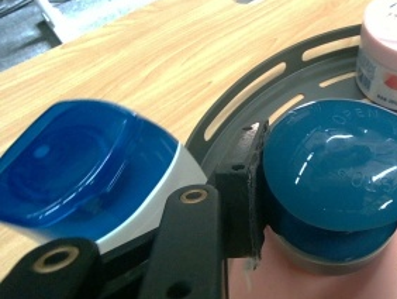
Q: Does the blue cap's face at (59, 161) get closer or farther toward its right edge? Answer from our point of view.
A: closer
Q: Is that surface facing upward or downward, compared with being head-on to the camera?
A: up
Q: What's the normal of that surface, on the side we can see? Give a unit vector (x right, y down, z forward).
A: [-0.23, -0.52, -0.82]
